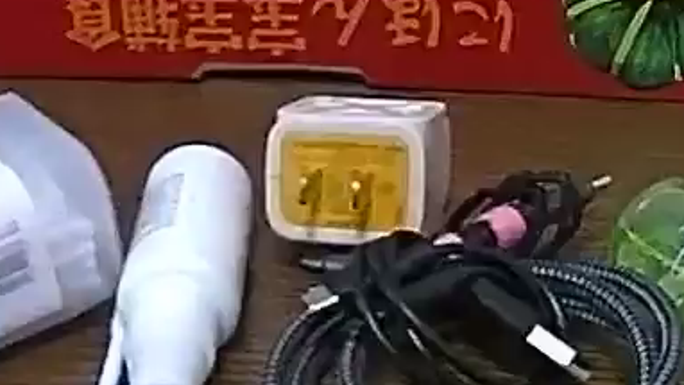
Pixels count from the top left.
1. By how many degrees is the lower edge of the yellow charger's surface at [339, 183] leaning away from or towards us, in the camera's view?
9 degrees away from us
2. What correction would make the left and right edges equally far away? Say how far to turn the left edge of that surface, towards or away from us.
Turn it 13 degrees towards us
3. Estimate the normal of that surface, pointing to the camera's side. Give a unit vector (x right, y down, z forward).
[-0.21, 0.16, -0.96]
